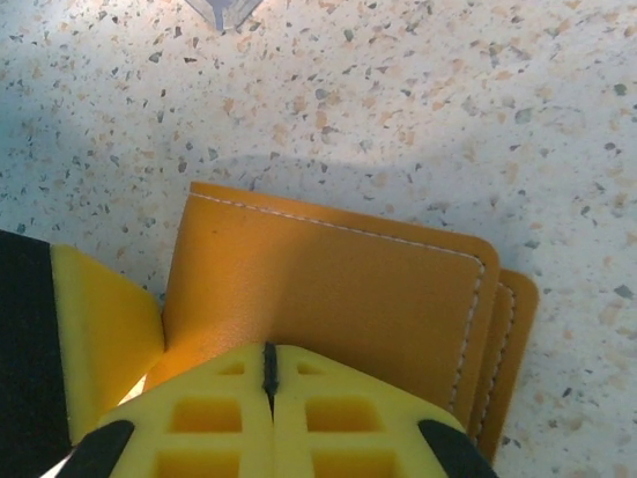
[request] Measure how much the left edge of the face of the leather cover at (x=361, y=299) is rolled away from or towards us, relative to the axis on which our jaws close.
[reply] 18 degrees away from us
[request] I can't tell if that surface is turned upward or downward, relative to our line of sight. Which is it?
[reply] Downward
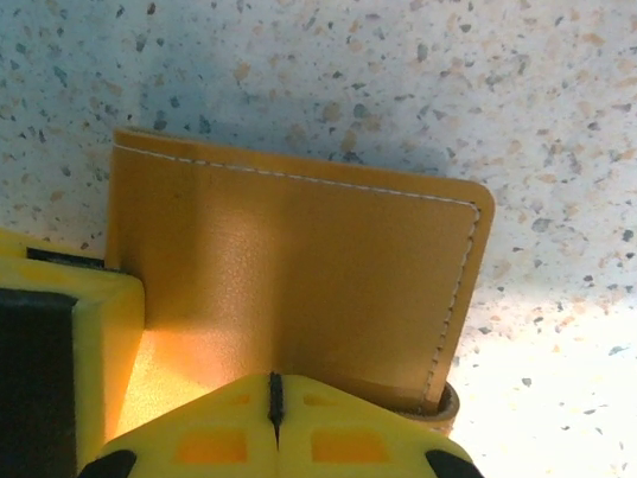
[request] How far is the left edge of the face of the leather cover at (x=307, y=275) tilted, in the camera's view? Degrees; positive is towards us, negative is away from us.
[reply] -4
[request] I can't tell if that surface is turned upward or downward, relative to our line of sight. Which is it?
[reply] Downward
